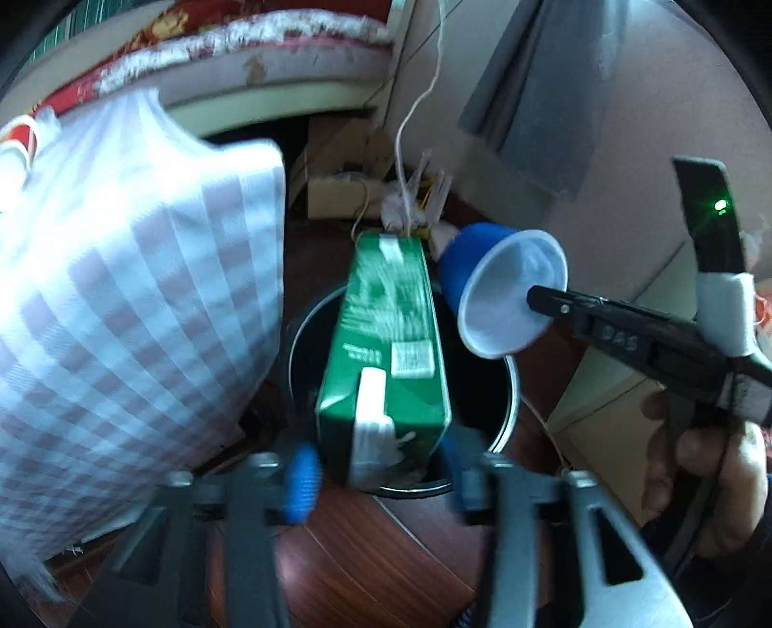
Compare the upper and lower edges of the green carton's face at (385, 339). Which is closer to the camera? the lower edge
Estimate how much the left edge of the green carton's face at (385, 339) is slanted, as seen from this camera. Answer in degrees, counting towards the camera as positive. 4
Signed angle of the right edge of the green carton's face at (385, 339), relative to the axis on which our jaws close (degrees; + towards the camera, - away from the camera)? -1
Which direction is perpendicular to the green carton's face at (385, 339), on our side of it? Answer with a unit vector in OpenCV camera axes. [0.05, -0.76, -0.65]
